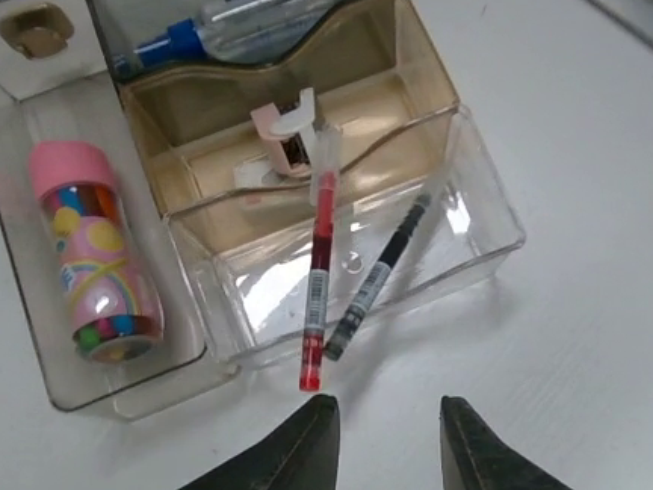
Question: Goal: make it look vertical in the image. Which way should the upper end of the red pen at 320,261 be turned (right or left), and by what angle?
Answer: turn it left by 4 degrees

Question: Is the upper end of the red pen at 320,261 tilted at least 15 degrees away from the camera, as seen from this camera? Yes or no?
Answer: yes

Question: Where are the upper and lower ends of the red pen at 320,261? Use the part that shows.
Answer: 329,125 and 311,391

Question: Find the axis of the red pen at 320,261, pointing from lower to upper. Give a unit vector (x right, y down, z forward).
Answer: (0.07, -0.88, 0.48)

